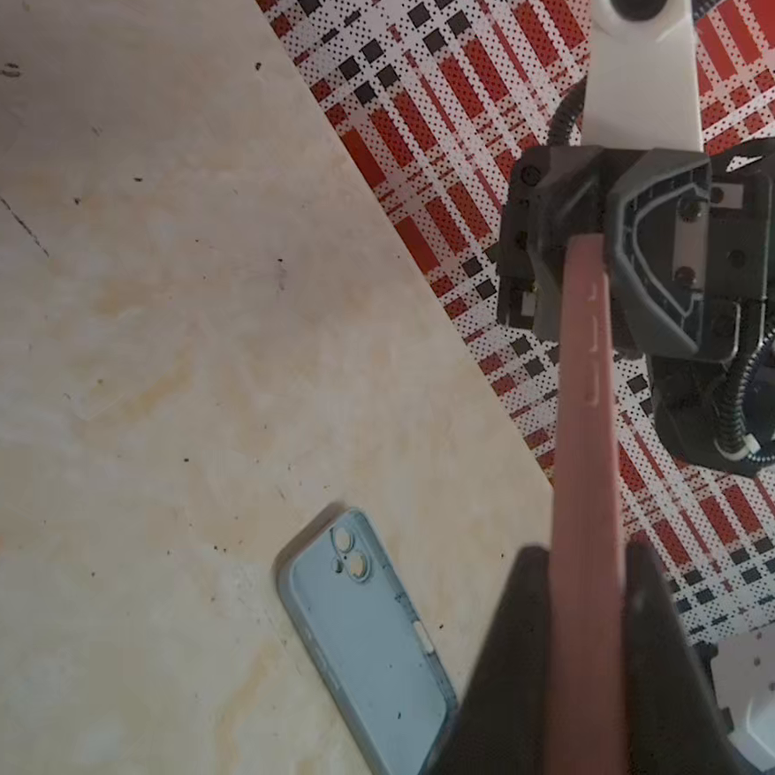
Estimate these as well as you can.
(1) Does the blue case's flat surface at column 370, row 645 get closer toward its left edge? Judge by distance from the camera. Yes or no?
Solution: Yes.
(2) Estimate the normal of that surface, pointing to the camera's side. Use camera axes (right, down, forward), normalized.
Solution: x=0.74, y=-0.40, z=-0.55
